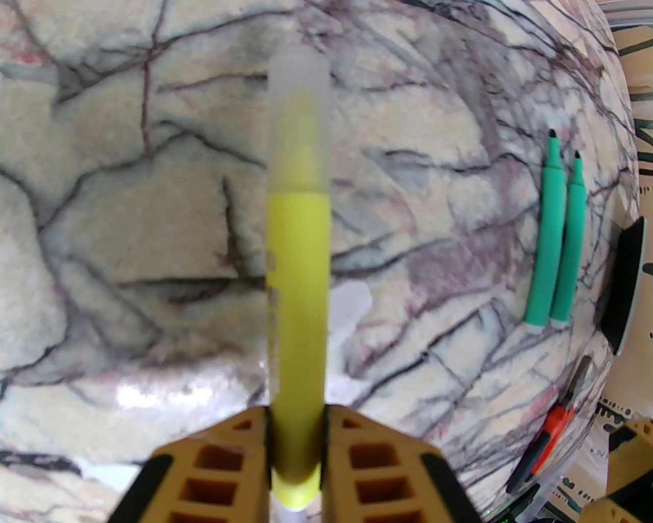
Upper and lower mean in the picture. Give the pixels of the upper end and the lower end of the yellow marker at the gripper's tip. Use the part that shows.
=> 299,45 and 297,512
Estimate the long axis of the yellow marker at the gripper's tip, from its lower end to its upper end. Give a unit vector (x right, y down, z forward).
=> x=0.01, y=-1.00, z=-0.09
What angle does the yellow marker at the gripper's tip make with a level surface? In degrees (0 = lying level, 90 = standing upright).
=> 6 degrees
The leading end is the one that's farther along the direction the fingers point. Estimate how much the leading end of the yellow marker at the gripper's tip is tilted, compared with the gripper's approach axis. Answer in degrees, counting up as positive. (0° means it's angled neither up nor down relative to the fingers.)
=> 66
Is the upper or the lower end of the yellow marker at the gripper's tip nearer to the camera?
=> The upper end
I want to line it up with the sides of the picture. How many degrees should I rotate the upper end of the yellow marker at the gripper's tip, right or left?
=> 0 degrees
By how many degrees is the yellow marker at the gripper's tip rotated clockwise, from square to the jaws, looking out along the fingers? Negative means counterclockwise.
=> 0
